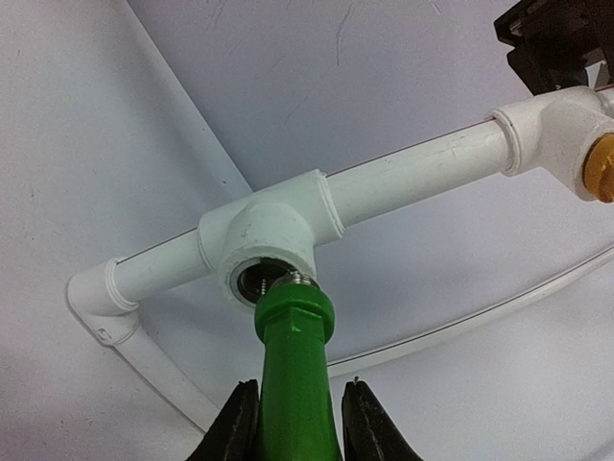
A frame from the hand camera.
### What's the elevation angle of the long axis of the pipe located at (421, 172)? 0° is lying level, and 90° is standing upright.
86°.

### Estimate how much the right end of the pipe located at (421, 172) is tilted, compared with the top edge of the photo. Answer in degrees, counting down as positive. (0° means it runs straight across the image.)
-20

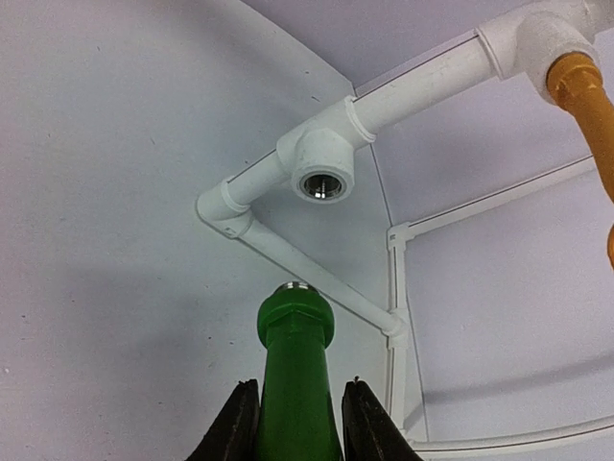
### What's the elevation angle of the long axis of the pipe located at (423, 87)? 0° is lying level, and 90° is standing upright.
88°.

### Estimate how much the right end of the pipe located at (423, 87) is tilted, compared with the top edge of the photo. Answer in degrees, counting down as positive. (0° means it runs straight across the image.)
-27

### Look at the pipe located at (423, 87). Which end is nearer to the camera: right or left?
The right end.

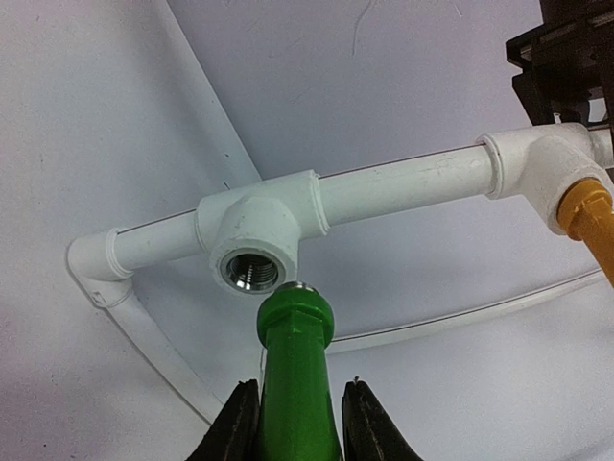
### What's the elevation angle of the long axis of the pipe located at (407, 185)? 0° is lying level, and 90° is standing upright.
87°.

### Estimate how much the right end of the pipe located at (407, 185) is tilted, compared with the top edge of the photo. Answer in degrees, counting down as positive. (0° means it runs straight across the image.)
-13

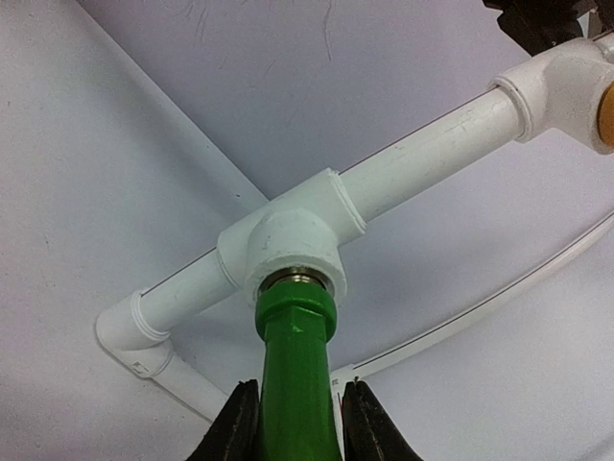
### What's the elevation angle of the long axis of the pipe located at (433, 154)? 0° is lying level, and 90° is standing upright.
88°.

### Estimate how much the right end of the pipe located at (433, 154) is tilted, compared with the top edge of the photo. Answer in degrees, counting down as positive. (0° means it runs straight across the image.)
-29

